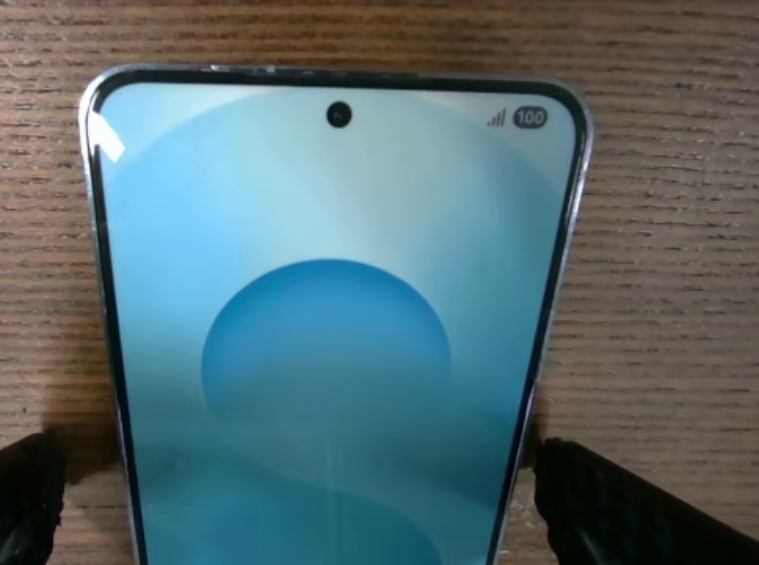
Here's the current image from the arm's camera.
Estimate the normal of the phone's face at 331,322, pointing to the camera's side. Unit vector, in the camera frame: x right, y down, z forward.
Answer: (0.15, 0.35, -0.93)
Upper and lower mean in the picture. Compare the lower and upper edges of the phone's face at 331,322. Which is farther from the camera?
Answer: The lower edge.
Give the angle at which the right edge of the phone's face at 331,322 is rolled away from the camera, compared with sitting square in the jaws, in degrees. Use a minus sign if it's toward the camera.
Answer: 1
